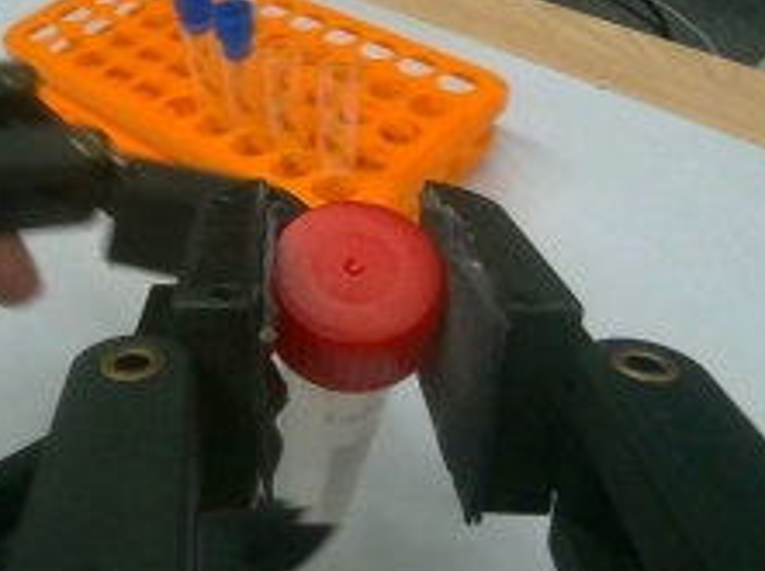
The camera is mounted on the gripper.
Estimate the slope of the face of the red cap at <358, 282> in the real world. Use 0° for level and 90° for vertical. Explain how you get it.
Normal (right, down, forward): [0.11, -0.59, -0.80]
Up: [0.03, -0.63, -0.77]
Result: 6°.
